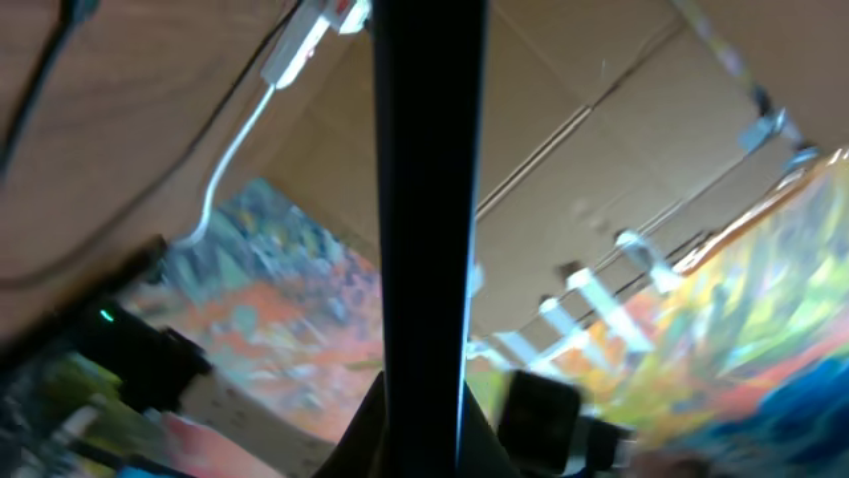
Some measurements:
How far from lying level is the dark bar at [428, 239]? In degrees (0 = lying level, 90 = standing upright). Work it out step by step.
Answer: Ends: upper [429, 0]; lower [427, 477]
Axis, lower to upper (right, down, forward): (0.00, -0.92, -0.40)
Up: (0.76, 0.62, 0.22)
Result: 41 deg.
